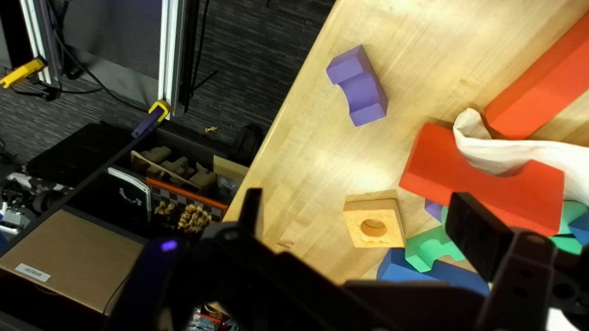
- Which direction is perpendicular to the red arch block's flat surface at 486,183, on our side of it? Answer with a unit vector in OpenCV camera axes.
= (0.00, -0.49, -0.87)
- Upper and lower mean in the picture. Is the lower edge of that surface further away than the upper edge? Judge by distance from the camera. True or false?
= False.
